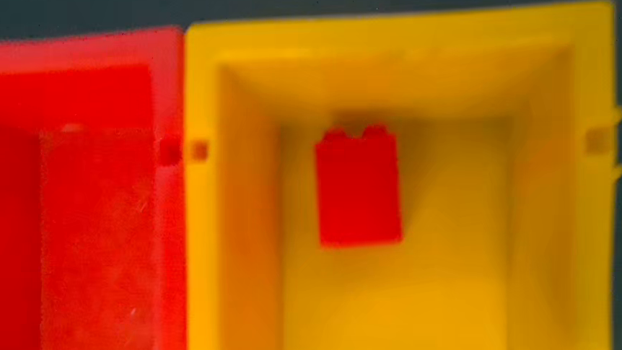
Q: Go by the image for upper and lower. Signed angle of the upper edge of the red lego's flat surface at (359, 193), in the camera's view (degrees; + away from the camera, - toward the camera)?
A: 7
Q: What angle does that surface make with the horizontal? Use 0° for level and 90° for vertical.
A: 4°
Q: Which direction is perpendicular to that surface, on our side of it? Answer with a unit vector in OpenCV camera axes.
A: x=-0.10, y=-0.15, z=-0.98
